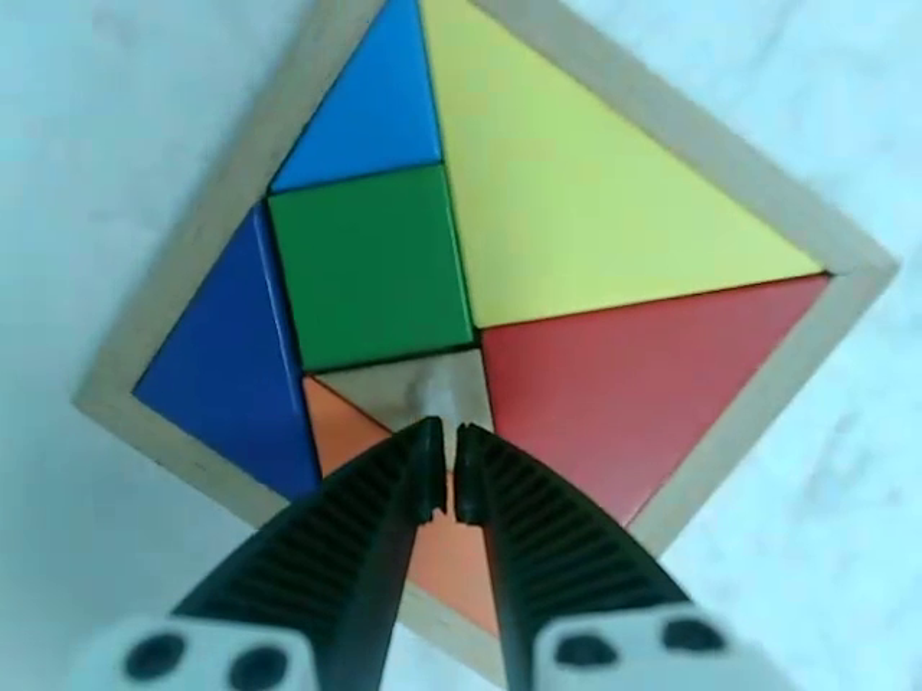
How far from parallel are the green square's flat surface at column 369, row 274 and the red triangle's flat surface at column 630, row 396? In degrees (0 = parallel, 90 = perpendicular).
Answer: 1 degree
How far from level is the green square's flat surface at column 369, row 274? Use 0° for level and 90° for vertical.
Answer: 1 degree
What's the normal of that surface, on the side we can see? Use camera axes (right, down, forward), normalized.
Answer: [-0.05, 0.19, -0.98]
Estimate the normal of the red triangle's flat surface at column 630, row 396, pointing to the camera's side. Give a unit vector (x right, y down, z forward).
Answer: [-0.07, 0.19, -0.98]
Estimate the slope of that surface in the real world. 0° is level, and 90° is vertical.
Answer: 2 degrees
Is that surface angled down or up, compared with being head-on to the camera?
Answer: Down
